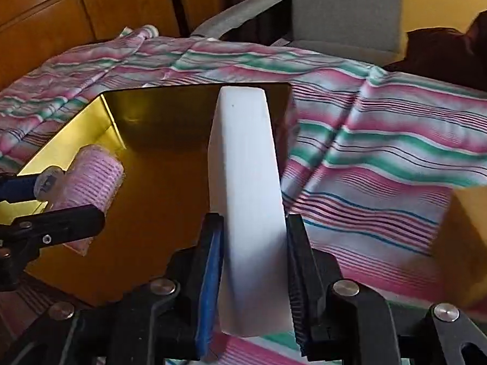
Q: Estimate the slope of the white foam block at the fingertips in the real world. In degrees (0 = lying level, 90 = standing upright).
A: 23 degrees
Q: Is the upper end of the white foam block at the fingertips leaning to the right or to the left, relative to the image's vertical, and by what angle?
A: left by 5 degrees
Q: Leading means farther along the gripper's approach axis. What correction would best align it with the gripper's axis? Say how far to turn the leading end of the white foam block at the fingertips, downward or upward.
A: turn it down by 43 degrees
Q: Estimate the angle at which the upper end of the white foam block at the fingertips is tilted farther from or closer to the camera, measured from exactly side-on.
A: farther by 21 degrees
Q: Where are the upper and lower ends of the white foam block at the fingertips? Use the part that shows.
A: (238,85) and (261,337)
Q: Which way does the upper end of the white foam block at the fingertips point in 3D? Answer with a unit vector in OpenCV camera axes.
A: x=-0.08, y=-0.91, z=0.40
